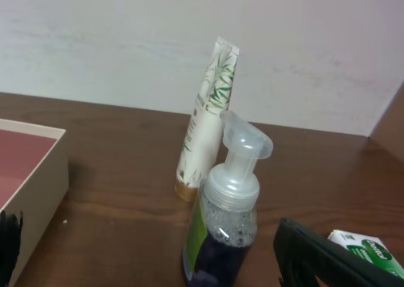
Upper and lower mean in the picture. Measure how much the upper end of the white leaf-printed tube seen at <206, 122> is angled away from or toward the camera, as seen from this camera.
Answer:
22° toward.
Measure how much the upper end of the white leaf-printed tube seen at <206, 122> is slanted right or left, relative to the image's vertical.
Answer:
16° right.
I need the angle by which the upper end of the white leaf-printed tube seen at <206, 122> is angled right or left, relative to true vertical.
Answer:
2° right.
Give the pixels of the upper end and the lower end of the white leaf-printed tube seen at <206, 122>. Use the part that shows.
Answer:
<230, 39> and <183, 199>
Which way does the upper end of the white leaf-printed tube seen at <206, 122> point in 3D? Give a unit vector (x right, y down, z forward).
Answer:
(0.25, -0.87, -0.42)
